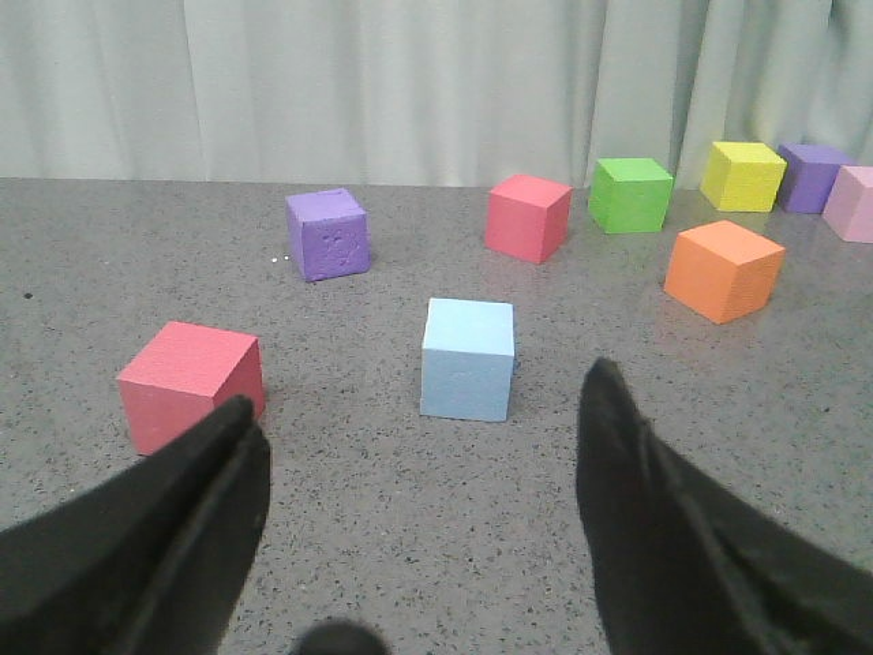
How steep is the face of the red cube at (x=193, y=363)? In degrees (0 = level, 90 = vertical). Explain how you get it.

Normal (right, down, forward): (0.06, -0.81, -0.59)
Up: (0.03, -0.82, -0.58)
Result: 2°.

